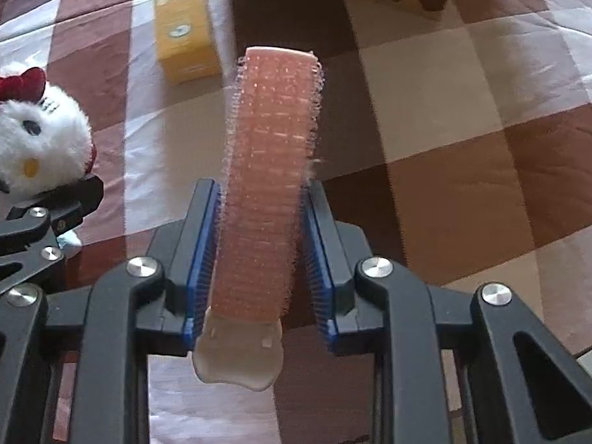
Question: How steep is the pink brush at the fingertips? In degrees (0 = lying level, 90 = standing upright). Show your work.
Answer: Ends: lower (x=234, y=386); upper (x=284, y=49)
Axis, upper to lower (right, down, forward): x=-0.14, y=0.97, z=0.21
Up: x=-0.09, y=-0.12, z=-0.99
Result: 19°

